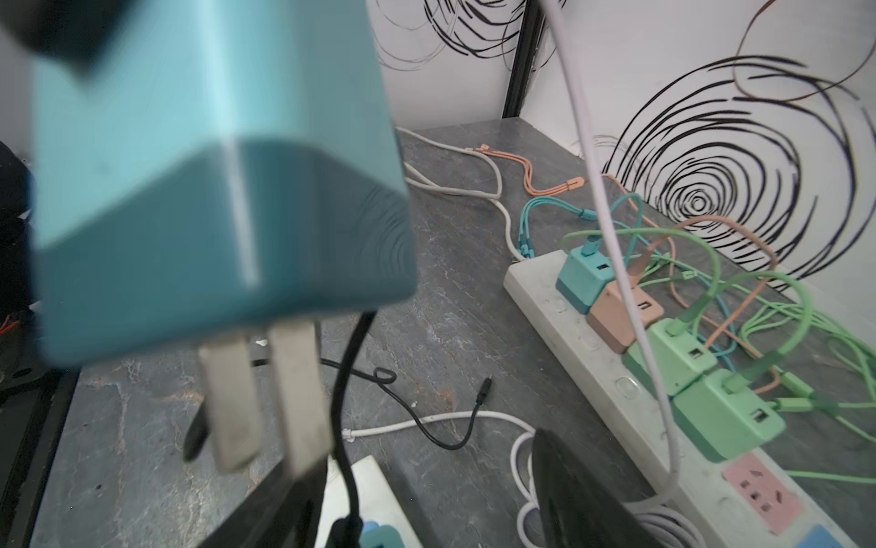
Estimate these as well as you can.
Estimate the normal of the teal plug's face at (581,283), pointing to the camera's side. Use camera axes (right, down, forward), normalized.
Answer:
[-0.90, 0.26, -0.36]
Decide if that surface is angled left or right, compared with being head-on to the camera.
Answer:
left
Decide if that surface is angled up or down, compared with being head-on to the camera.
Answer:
down
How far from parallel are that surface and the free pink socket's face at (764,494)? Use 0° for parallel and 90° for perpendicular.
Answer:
90°
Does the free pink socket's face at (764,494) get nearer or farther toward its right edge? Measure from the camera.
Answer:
farther
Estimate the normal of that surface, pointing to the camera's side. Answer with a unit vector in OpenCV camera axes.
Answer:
[0.09, -0.68, -0.72]
